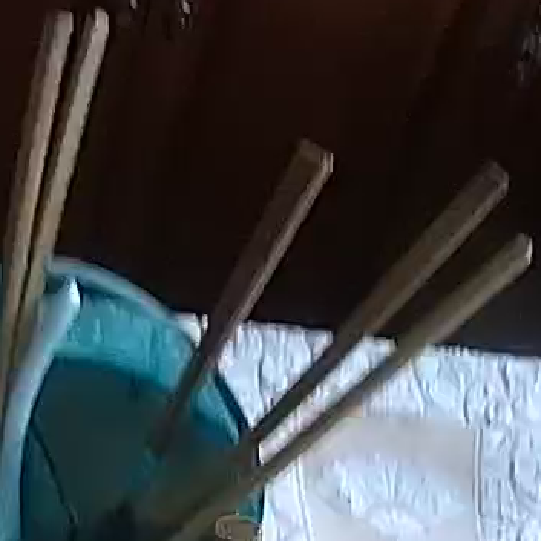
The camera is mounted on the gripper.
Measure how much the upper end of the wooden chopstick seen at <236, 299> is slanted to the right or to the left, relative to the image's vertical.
right by 30°
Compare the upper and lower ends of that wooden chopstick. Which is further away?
lower
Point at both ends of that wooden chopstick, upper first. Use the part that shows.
<323, 148> and <150, 452>
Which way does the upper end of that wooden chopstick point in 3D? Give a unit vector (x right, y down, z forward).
[0.48, -0.83, -0.27]
